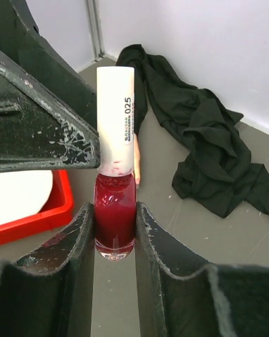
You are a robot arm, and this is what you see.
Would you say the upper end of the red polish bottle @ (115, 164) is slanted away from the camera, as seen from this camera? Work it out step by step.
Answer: Ends: upper (115, 66); lower (114, 260)
Axis, lower to upper (right, down, forward): [0.02, -0.98, -0.21]
Result: No
